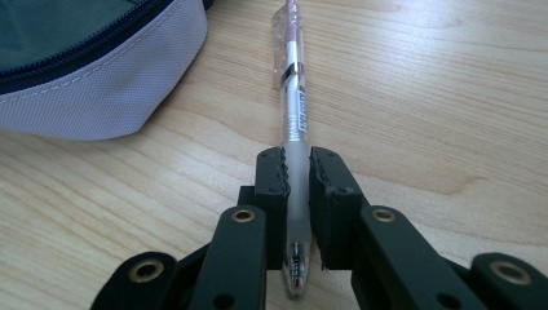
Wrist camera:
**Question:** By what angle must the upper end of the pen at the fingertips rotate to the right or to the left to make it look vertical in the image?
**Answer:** turn it right by 3°

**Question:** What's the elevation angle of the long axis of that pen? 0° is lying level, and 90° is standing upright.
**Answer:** 3°

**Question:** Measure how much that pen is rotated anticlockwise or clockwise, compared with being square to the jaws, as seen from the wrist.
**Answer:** anticlockwise by 2°

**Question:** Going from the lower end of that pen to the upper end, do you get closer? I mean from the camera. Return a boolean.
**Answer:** false

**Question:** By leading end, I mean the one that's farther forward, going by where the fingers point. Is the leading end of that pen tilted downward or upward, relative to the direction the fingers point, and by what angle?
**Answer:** up by 48°

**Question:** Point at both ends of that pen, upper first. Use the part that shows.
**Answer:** (x=286, y=0) and (x=302, y=293)

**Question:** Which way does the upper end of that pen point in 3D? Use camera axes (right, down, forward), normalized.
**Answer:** [-0.02, -0.91, 0.41]

